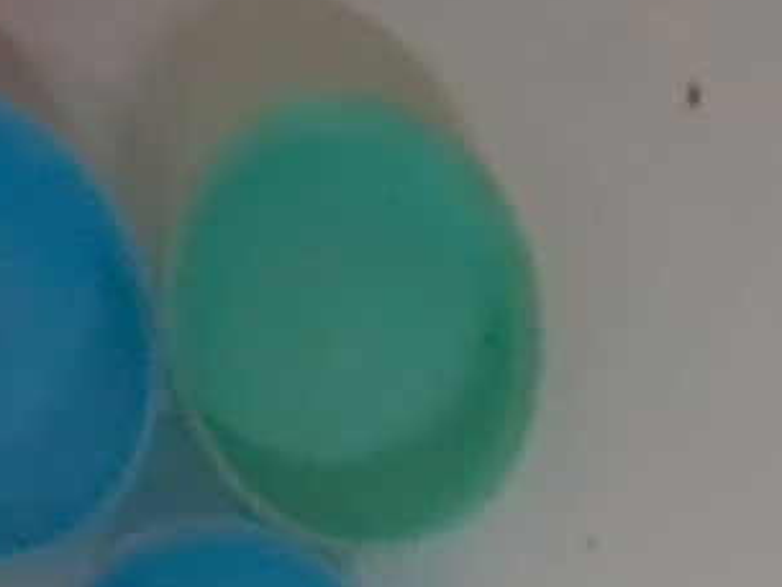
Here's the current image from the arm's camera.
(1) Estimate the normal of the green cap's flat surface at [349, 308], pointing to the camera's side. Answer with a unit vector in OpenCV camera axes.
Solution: (0.17, -0.02, -0.99)
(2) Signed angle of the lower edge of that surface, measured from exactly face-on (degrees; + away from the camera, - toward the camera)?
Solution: -1
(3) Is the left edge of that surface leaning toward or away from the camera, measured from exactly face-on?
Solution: Toward the camera.
